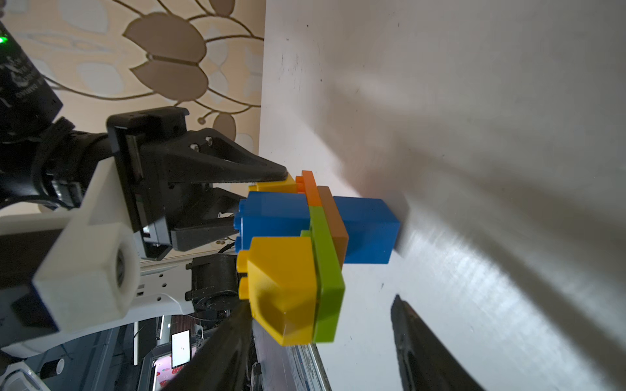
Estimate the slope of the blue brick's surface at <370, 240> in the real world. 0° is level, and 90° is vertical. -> 69°
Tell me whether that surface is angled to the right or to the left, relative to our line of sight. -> to the right
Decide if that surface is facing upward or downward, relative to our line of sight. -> downward
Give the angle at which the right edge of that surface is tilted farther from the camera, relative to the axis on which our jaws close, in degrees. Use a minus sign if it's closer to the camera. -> 7
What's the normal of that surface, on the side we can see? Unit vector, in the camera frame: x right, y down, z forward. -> x=0.10, y=0.42, z=-0.90
